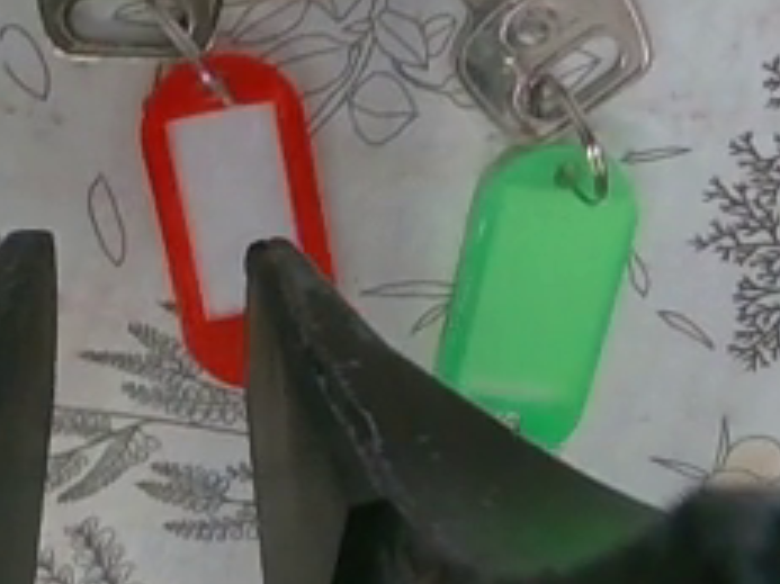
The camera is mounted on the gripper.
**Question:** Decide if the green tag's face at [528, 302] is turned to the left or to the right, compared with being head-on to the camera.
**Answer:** right

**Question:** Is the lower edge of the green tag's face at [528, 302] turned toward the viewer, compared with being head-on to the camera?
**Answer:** no

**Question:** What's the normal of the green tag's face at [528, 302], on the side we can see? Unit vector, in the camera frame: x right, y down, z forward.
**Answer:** (0.10, 0.43, -0.90)

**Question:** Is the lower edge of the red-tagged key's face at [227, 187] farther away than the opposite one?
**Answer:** yes

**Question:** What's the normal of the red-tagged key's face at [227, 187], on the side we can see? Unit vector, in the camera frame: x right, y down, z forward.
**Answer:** (0.18, 0.38, -0.91)

